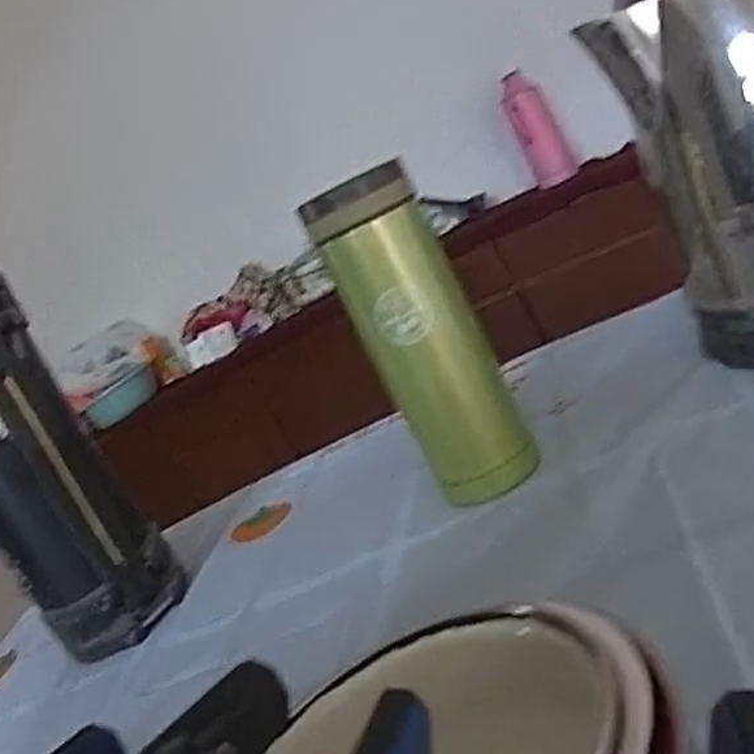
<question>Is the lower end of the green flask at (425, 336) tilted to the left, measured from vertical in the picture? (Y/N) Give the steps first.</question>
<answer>Ends: lower (507, 491); upper (346, 181)
Result: N</answer>
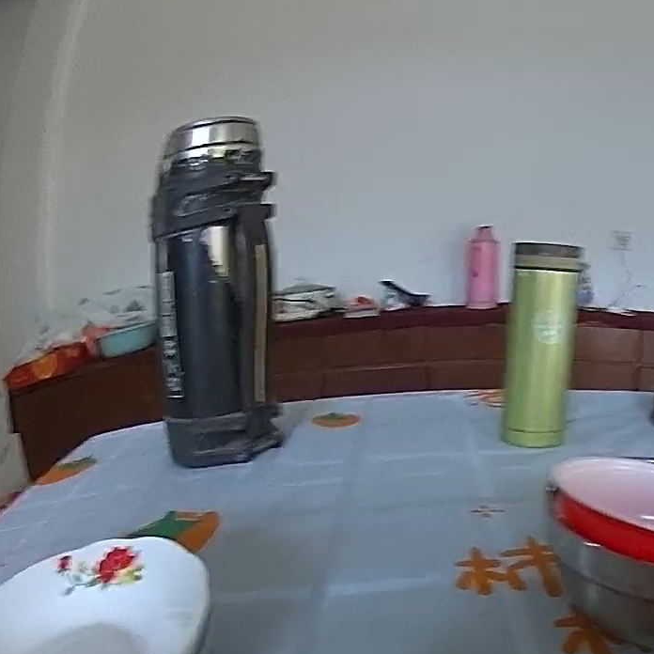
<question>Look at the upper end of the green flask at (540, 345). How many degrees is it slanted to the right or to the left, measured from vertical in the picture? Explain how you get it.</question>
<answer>Ends: upper (552, 243); lower (530, 448)
Result: 6 degrees right</answer>
